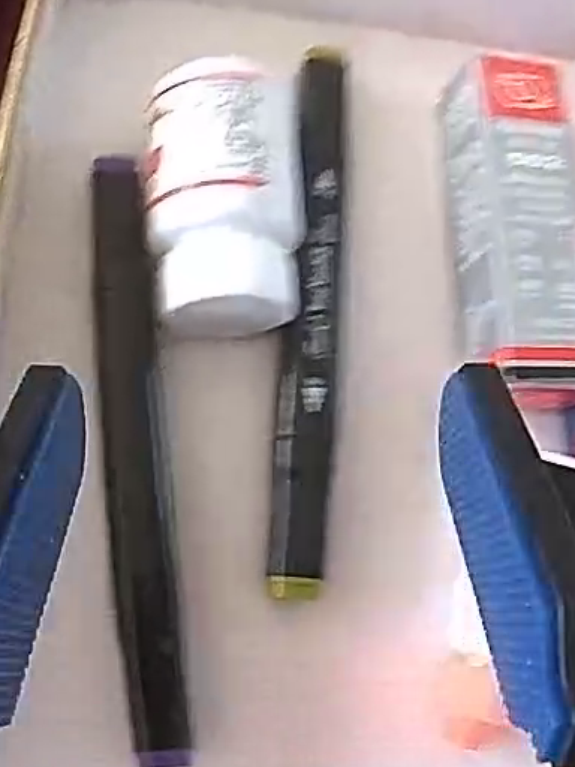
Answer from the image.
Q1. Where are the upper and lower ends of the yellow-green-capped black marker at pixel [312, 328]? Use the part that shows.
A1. [329, 53] and [292, 601]

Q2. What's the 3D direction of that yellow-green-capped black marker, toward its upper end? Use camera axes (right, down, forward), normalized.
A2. [0.07, -0.96, 0.26]

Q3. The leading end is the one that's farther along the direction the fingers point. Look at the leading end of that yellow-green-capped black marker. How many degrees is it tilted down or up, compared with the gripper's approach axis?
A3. 46° up

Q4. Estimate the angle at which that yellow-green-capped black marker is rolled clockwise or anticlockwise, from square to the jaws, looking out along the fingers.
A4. 7° clockwise

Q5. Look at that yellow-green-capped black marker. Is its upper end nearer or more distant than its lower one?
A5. more distant

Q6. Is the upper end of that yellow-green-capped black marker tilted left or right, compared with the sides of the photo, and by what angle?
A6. 4° right

